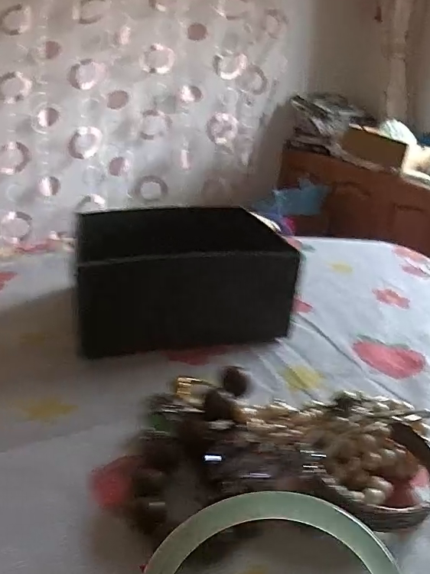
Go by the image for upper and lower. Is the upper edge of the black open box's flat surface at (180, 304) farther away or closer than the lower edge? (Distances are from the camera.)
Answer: Closer
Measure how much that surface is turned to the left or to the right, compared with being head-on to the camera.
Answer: 12° to the right
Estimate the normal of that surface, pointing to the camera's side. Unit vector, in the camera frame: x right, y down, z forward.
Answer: [0.25, 0.39, -0.89]
